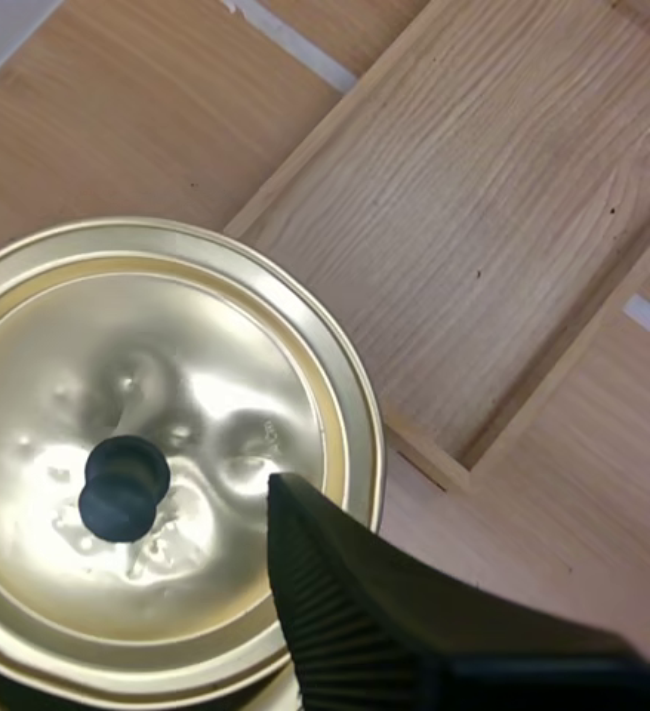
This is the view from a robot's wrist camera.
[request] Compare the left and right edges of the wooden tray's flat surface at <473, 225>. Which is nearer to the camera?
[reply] The left edge
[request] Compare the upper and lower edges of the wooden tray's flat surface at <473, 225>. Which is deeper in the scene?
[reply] The upper edge
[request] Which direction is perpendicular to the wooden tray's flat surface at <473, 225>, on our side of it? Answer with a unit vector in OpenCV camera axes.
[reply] [0.24, -0.11, -0.96]
